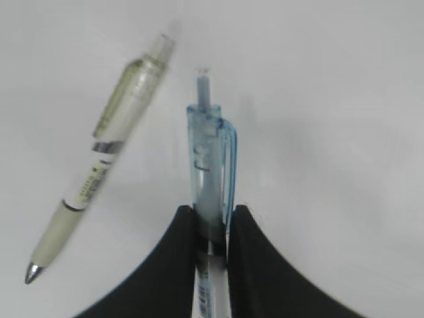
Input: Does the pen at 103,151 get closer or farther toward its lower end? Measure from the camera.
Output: farther
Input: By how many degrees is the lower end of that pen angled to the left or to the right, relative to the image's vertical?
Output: to the left by 28 degrees
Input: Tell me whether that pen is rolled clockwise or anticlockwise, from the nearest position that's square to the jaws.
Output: clockwise
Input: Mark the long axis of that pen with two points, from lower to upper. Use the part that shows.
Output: 31,285 and 164,34
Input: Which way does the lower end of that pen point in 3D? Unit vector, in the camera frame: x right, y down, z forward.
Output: (-0.51, 0.83, 0.23)
